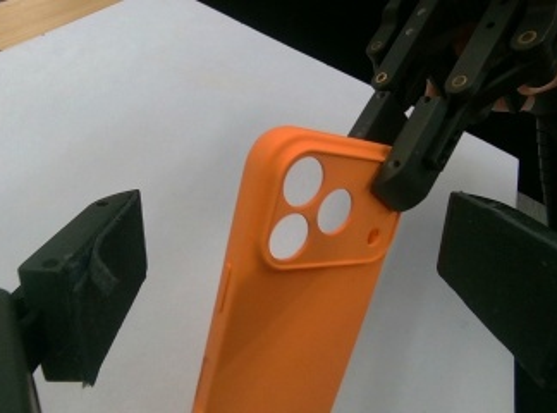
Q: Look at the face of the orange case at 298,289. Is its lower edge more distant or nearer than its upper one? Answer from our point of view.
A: More distant
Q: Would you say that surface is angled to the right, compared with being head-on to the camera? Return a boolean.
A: True
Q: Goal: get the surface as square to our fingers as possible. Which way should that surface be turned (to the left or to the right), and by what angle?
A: Turn it left by 28 degrees
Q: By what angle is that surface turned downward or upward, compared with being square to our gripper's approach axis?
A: Down by 5 degrees
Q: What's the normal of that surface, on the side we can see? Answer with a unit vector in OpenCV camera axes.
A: x=0.52, y=0.34, z=-0.79
